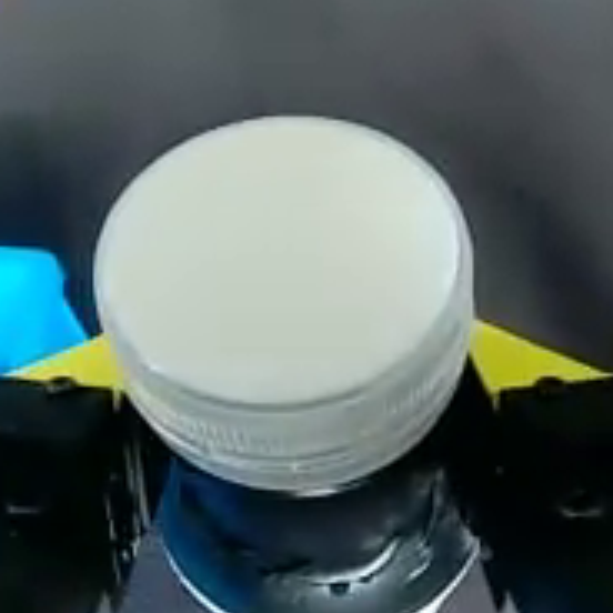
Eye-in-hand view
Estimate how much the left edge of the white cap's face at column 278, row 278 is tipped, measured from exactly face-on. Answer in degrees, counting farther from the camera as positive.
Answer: 7
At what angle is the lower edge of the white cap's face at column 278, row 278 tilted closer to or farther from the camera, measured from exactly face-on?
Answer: Closer to the camera by 28°
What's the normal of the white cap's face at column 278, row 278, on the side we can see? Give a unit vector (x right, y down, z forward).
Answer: [-0.07, -0.43, -0.90]
